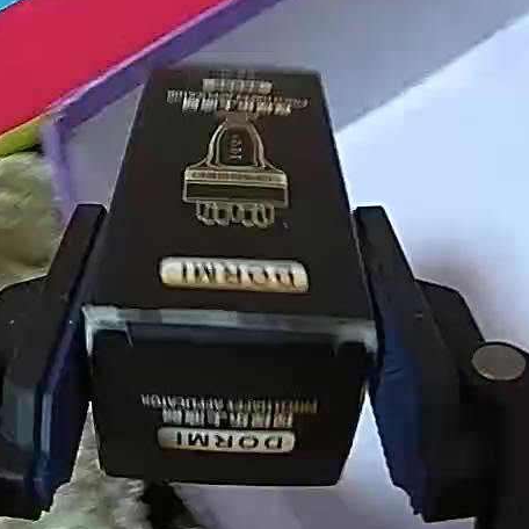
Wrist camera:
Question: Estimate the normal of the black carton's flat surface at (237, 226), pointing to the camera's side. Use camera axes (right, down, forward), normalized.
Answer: [0.09, -0.75, -0.65]

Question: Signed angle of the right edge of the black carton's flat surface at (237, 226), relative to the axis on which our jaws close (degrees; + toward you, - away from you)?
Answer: -3

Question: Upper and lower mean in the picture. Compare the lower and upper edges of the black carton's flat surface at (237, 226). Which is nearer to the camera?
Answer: The lower edge

